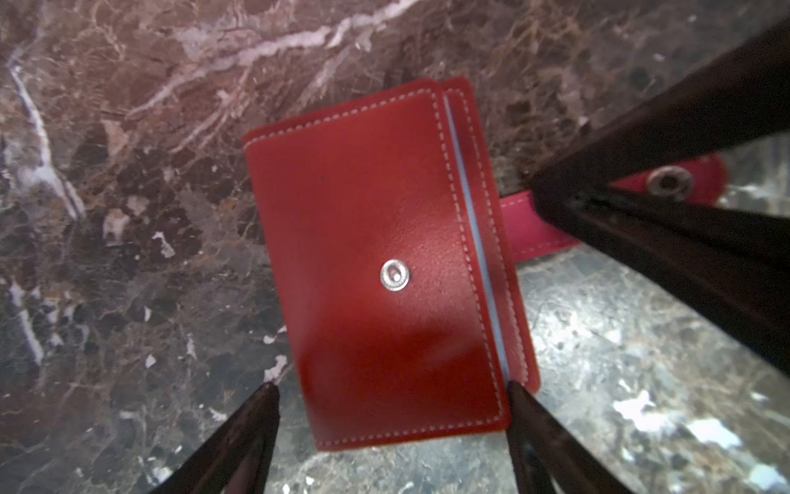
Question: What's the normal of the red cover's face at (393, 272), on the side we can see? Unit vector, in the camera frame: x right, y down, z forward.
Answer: x=-0.11, y=0.10, z=-0.99

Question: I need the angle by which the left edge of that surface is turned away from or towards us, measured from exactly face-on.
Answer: Away from us by 7°

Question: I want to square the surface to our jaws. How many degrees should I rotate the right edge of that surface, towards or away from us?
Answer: Turn it away from us by 8°

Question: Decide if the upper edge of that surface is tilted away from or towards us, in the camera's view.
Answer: Towards us

